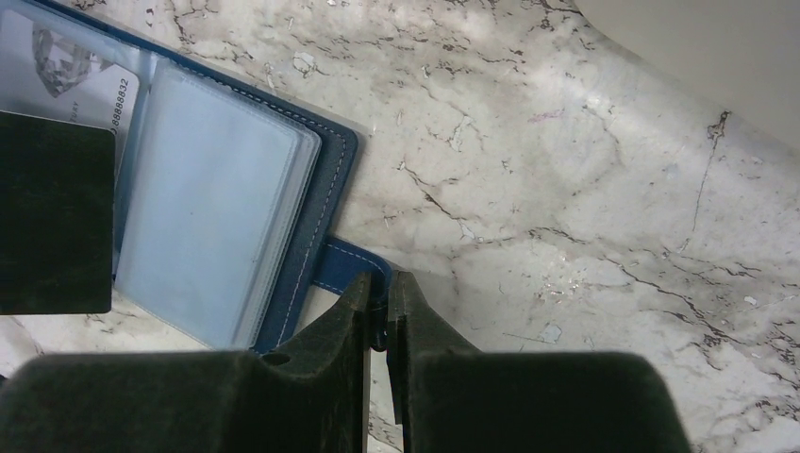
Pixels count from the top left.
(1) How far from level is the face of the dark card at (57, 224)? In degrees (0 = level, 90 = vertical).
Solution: 39°
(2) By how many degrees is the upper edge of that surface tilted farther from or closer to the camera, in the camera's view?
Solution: 22° closer
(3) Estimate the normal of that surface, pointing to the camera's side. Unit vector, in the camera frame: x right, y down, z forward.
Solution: x=0.45, y=0.38, z=-0.81
